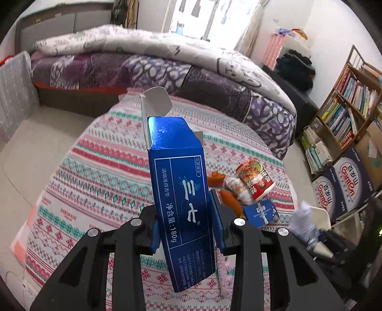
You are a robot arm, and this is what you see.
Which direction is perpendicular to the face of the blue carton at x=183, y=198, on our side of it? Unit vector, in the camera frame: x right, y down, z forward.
(0.48, -0.10, -0.87)
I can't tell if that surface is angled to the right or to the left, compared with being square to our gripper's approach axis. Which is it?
To the right.
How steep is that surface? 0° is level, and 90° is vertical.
32 degrees.
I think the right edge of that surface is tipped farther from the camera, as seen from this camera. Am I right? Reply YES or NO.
YES
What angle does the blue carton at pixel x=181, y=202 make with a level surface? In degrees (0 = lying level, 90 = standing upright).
30 degrees.
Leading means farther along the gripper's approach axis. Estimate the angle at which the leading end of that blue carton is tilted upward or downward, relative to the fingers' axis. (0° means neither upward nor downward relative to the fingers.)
Upward by 71 degrees.
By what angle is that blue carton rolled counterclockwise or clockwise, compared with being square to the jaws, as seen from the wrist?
Counterclockwise by 9 degrees.
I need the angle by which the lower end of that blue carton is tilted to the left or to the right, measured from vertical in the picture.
To the right by 9 degrees.
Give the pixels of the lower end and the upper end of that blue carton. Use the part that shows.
x=197, y=289 and x=169, y=113
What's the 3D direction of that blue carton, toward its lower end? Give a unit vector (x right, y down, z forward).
(0.14, 0.99, -0.08)
